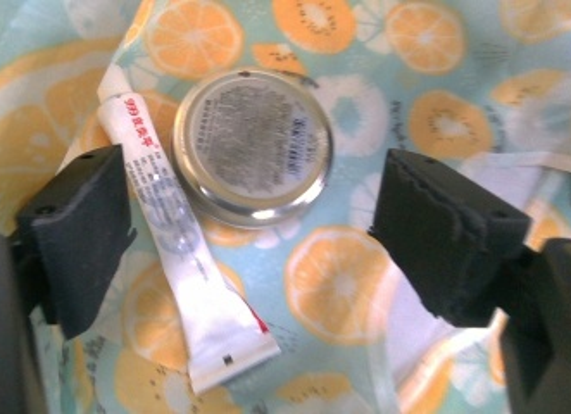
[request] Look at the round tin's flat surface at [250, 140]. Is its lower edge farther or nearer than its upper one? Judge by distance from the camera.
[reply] Nearer.
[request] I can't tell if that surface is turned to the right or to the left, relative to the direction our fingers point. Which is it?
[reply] Right.
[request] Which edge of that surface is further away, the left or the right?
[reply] Right.
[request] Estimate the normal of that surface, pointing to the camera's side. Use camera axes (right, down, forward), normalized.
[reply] x=0.31, y=-0.25, z=-0.92
